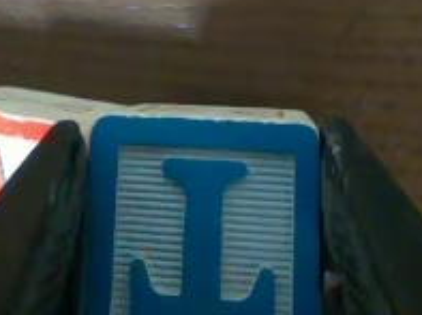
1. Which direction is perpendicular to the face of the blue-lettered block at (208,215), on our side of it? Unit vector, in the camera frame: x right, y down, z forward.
x=0.02, y=0.08, z=-1.00
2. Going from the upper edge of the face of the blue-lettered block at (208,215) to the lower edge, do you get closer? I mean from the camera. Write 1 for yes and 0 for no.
0
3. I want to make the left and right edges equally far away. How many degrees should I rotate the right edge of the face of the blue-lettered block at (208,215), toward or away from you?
turn it toward me by 1°
